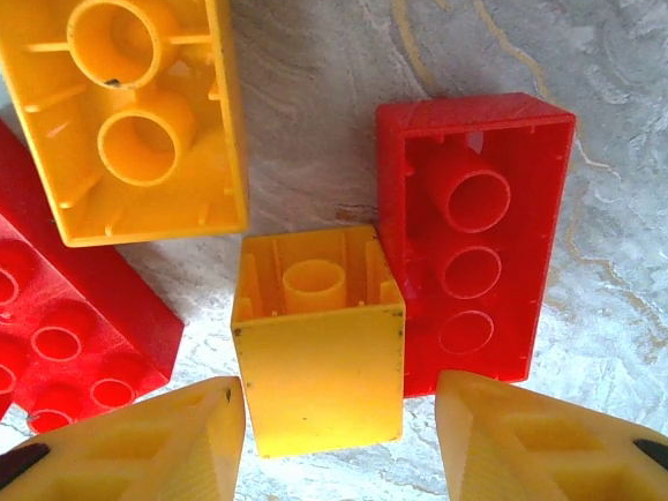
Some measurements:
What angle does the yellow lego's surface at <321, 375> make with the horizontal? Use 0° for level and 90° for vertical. 1°
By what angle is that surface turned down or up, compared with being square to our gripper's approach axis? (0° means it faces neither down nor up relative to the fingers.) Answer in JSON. {"direction": "down", "degrees": 2}
